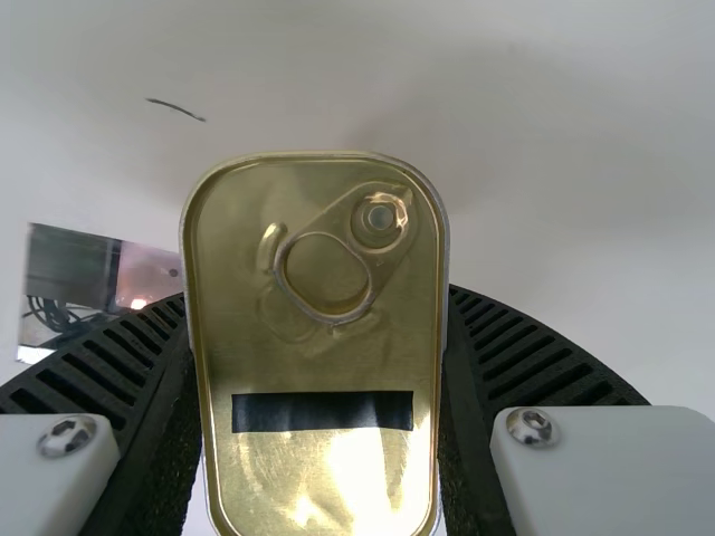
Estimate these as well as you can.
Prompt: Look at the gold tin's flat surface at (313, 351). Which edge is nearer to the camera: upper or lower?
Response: upper

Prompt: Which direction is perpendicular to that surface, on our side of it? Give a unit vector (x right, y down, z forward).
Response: [0.01, 0.13, -0.99]

